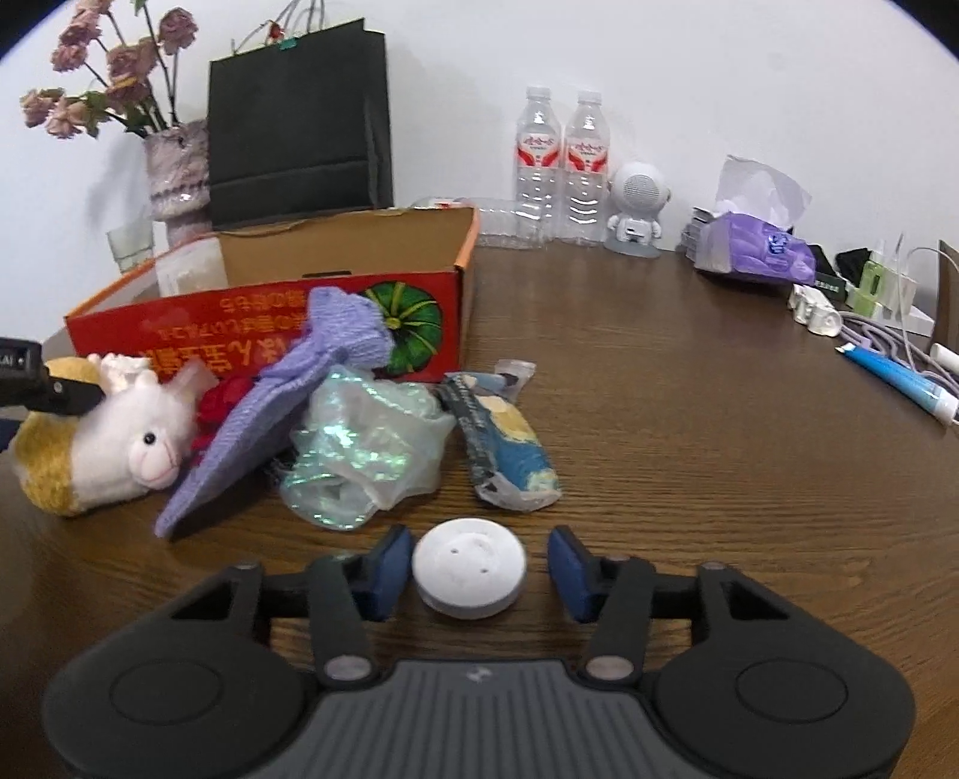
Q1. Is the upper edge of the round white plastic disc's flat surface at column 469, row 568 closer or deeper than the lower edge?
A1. deeper

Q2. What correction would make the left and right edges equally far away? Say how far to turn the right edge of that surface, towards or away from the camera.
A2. turn it away from the camera by 2°

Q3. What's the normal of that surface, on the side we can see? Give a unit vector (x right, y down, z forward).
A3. x=-0.01, y=-0.83, z=-0.55

